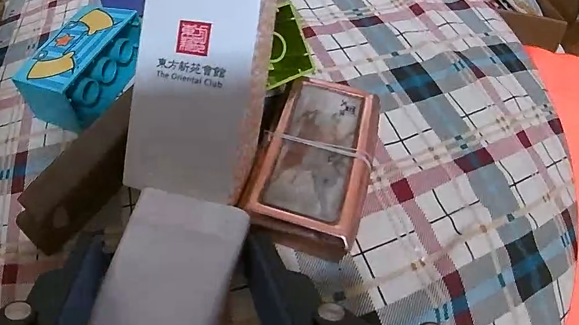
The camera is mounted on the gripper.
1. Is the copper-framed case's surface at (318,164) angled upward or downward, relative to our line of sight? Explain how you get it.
Normal (right, down, forward): x=0.07, y=-0.54, z=-0.84
Result: Up.
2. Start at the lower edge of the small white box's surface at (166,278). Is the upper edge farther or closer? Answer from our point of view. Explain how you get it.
Normal (right, down, forward): x=0.15, y=-0.50, z=-0.86
Result: Farther.
